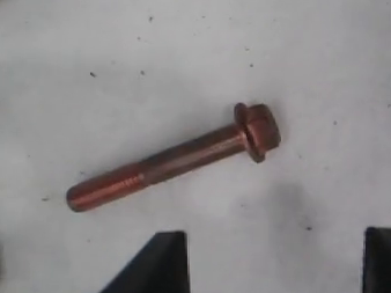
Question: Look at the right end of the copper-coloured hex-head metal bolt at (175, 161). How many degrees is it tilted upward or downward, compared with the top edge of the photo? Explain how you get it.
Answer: Ends: right (275, 122); left (67, 202)
Result: Up by 21 degrees

